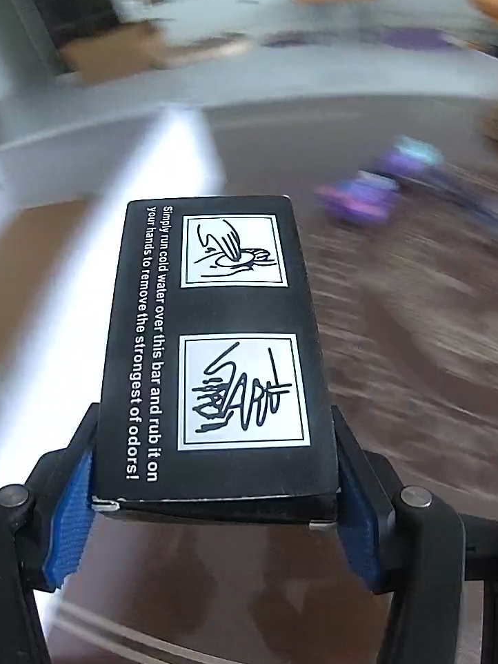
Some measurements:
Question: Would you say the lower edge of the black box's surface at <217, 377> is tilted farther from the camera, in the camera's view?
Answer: No.

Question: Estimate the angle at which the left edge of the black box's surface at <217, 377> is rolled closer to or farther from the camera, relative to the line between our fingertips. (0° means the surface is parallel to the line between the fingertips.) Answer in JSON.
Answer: {"direction": "farther", "degrees": 3}

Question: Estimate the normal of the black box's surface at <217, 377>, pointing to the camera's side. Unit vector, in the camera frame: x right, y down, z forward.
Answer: [0.03, -0.51, -0.86]

